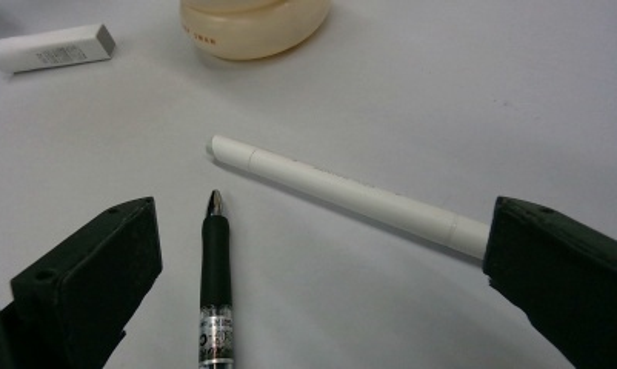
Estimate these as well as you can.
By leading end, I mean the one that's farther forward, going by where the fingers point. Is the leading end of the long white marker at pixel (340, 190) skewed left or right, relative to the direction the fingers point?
left
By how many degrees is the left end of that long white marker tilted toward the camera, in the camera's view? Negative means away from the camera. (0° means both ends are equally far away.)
-17
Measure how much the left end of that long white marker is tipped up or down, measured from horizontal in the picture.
up by 20 deg
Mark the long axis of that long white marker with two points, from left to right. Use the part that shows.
(209, 143) and (488, 243)
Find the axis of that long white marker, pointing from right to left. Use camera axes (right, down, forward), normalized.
x=-0.88, y=-0.32, z=0.34
